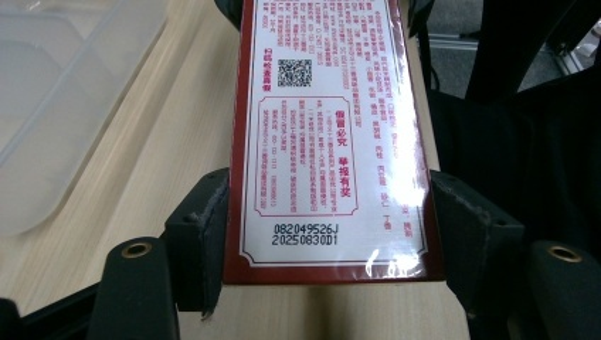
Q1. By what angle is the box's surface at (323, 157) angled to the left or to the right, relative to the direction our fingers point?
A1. To the right by 3°

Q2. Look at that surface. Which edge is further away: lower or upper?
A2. The upper edge

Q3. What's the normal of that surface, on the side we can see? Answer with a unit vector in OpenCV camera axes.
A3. (0.04, -0.37, -0.93)

